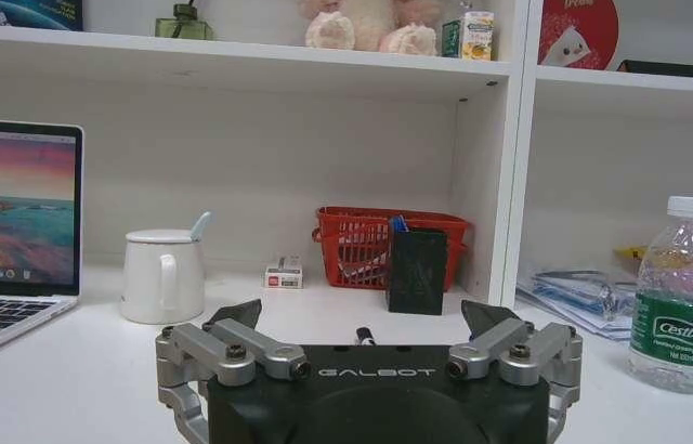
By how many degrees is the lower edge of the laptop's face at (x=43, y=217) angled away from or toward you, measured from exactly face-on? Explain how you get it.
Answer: Normal (right, down, forward): [0.05, 0.10, -0.99]
Result: 6° away from me
